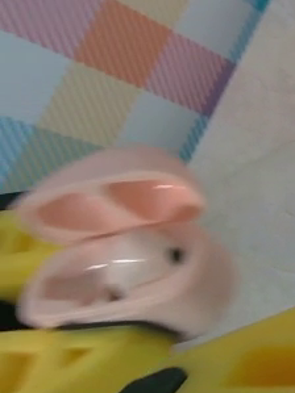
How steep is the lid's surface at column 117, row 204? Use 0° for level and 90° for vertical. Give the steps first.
Normal (right, down, forward): (-0.40, 0.64, -0.66)
Up: (-0.86, -0.29, -0.42)
Result: 64°

